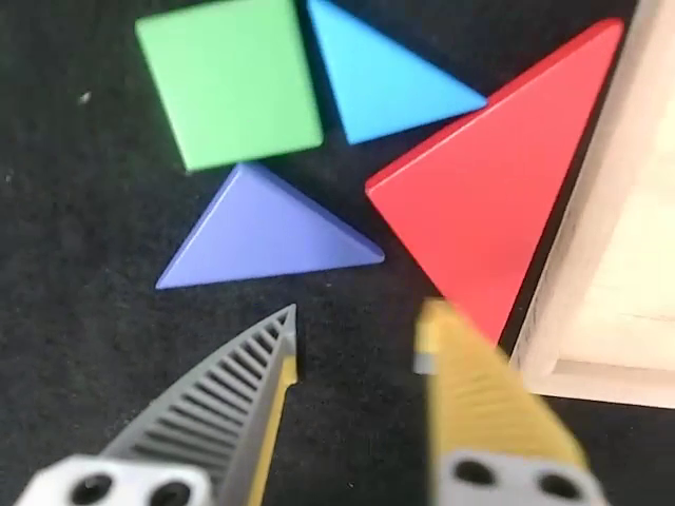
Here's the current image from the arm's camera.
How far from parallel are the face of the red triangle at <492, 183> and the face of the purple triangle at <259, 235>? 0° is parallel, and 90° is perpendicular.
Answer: 2 degrees
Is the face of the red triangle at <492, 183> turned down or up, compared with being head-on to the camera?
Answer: Down
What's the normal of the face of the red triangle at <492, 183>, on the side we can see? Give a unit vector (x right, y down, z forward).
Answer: x=0.01, y=0.46, z=-0.89
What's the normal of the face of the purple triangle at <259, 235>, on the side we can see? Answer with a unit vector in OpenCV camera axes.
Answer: x=0.04, y=0.46, z=-0.88
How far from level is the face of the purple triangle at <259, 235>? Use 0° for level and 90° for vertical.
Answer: 4 degrees
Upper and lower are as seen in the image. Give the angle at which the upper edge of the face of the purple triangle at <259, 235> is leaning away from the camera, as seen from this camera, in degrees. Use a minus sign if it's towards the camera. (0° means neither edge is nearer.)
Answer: -26
